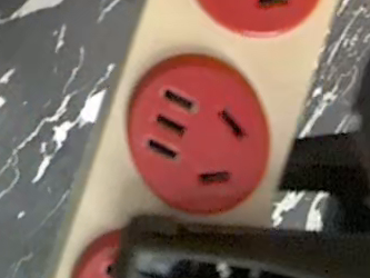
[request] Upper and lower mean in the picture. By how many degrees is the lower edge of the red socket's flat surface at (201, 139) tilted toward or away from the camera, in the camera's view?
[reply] 34 deg away.
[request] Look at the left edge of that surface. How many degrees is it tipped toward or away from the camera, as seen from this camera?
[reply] 0 deg.
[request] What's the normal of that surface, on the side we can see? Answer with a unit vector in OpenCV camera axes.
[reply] (-0.02, 0.56, -0.83)
